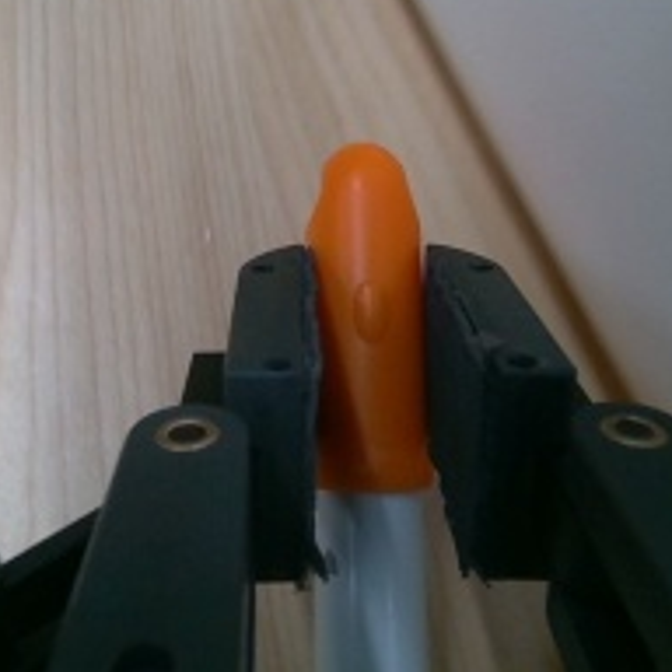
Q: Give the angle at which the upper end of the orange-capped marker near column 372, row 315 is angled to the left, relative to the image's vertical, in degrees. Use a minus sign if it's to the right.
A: 3
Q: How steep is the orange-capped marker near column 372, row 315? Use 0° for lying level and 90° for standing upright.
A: 6 deg
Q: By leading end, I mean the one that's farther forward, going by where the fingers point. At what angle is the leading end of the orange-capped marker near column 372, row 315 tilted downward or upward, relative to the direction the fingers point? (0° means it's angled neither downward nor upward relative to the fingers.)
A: up by 58 deg
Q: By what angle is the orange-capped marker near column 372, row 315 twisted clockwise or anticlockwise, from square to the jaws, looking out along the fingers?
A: anticlockwise by 2 deg
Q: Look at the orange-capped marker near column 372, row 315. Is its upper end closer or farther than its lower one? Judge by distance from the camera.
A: farther
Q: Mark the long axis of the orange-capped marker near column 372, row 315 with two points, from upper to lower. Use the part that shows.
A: column 363, row 144 and column 380, row 491
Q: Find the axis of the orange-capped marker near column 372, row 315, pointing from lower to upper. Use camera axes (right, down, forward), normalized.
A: (-0.03, -0.99, 0.15)
